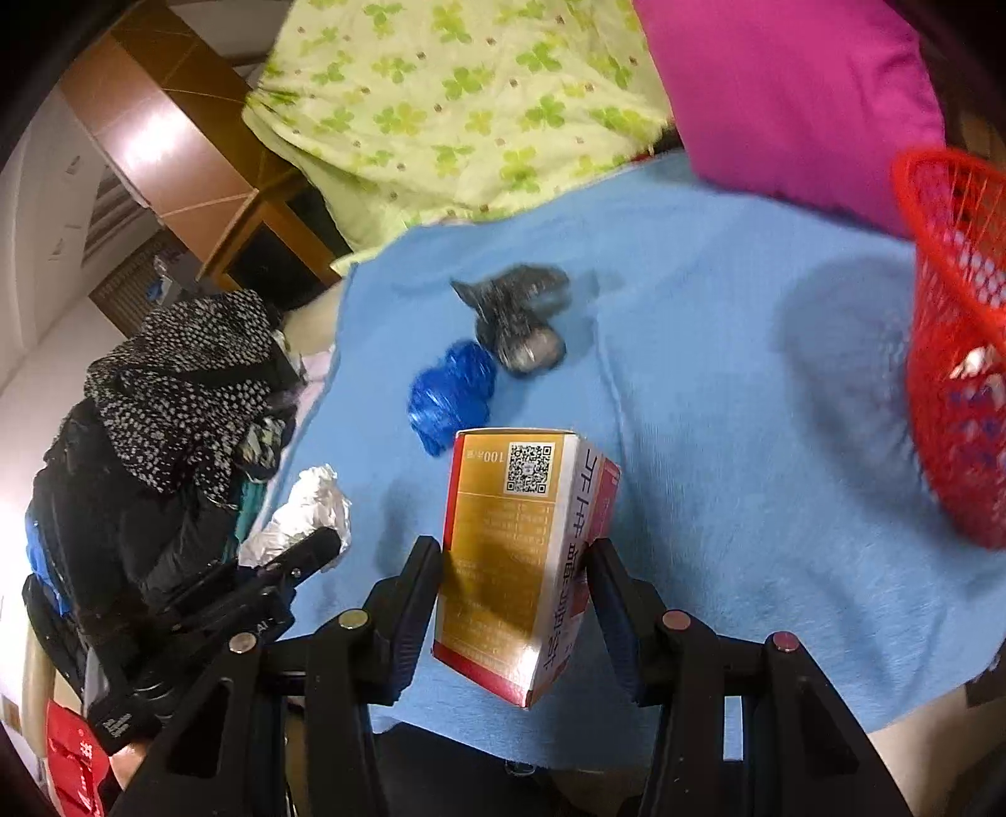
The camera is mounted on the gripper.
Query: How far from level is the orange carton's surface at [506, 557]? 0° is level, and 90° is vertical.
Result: 26°
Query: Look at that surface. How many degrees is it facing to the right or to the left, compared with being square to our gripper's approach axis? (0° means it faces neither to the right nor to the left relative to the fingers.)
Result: left by 34°
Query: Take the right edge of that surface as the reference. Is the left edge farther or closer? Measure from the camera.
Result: farther
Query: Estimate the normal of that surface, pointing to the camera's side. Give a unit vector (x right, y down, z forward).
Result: [-0.54, -0.18, -0.82]
